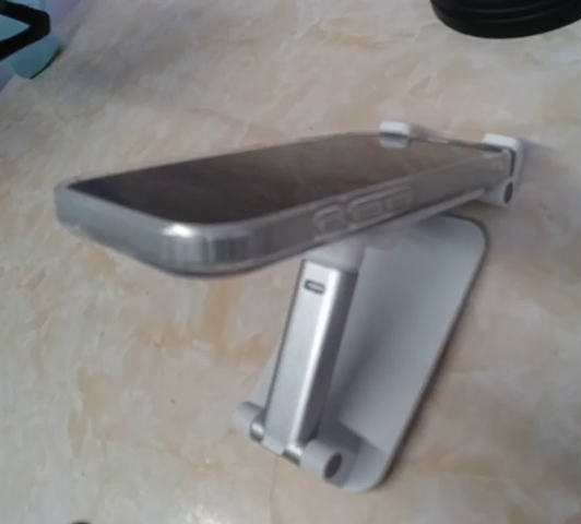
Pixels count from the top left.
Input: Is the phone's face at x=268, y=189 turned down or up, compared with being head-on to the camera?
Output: Up.
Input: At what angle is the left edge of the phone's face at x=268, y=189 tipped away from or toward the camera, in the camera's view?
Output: Away from the camera by 1 degree.
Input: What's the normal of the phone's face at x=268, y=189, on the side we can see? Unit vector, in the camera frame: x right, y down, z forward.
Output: x=0.00, y=-0.93, z=-0.36
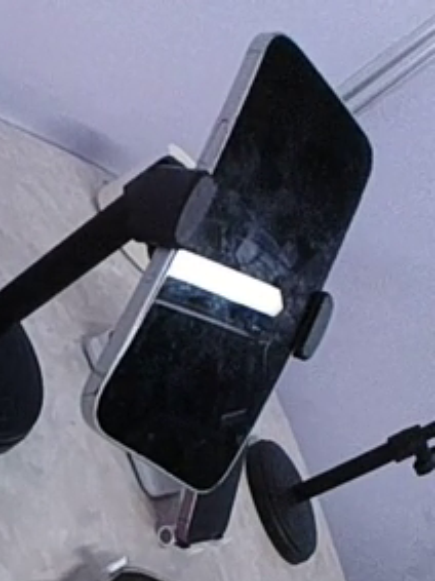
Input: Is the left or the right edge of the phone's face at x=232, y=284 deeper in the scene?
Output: The right edge.
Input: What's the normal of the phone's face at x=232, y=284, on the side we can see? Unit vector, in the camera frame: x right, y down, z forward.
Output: x=0.68, y=0.19, z=-0.71
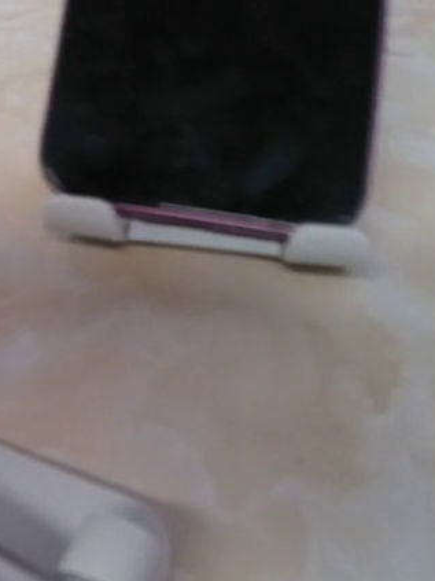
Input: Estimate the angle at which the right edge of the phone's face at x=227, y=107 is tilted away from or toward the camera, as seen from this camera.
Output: Toward the camera by 1 degree.
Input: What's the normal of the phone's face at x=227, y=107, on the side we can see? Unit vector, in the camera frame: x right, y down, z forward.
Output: x=-0.01, y=-0.06, z=-1.00
